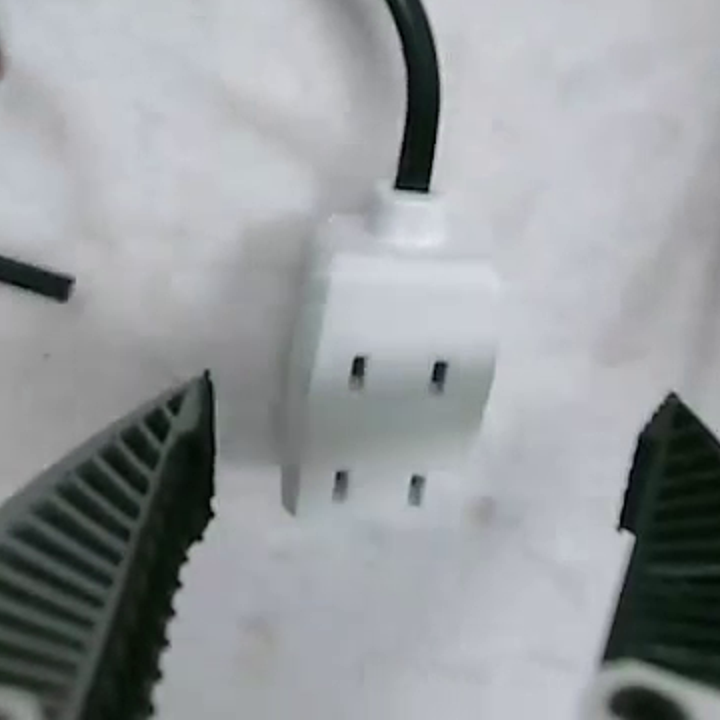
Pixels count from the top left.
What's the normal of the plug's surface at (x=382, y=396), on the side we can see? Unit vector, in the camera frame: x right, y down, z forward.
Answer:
(0.15, 0.55, -0.83)
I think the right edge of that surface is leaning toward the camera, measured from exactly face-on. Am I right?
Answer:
no
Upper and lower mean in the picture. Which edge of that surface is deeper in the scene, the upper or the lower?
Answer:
lower
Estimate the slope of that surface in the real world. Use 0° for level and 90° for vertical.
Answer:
3 degrees
